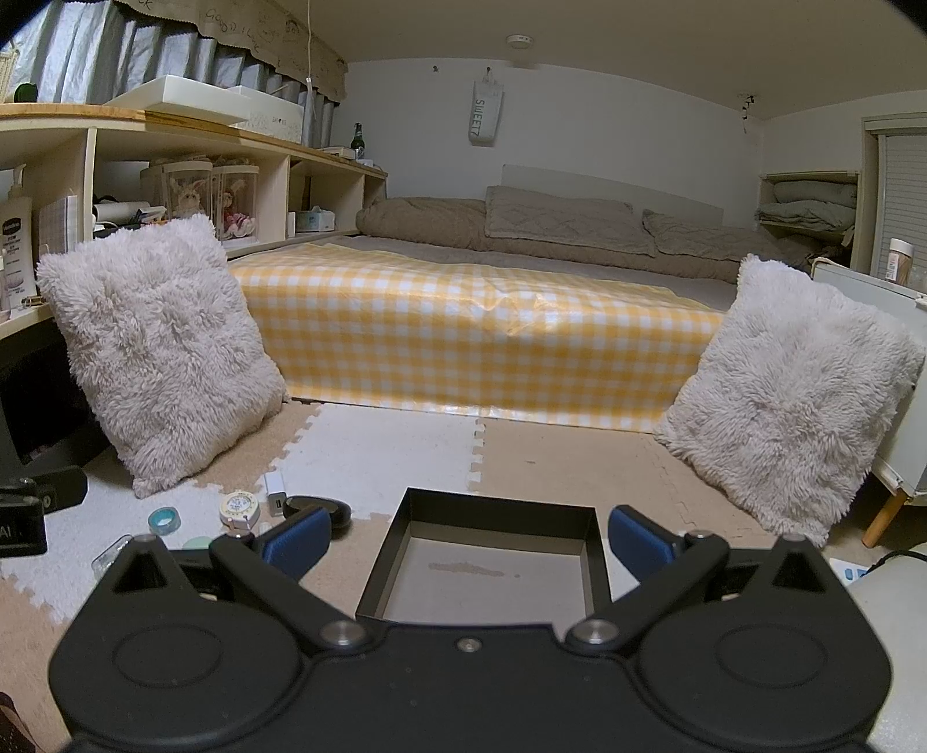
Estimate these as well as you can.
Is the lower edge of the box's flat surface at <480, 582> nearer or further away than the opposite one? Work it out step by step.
Normal (right, down, forward): [0.06, -0.93, -0.36]
Result: nearer
